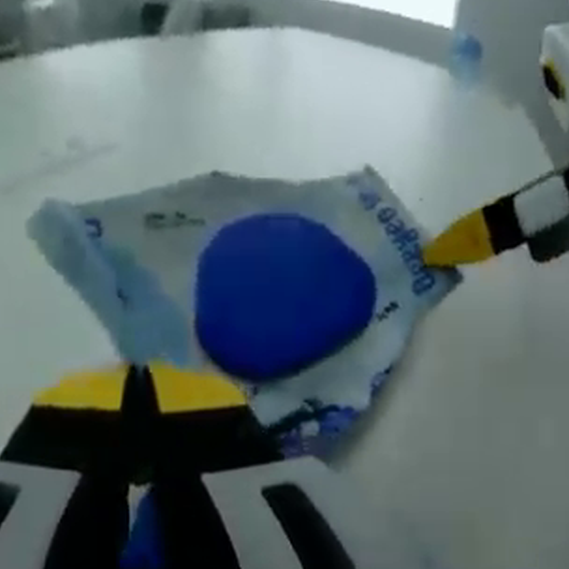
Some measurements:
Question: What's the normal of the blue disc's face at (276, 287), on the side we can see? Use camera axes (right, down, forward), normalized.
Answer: [0.62, -0.33, -0.71]

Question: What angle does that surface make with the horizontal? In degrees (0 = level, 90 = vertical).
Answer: 34°

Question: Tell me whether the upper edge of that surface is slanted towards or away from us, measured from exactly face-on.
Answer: away from us

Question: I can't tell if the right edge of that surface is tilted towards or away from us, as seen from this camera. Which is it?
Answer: away from us

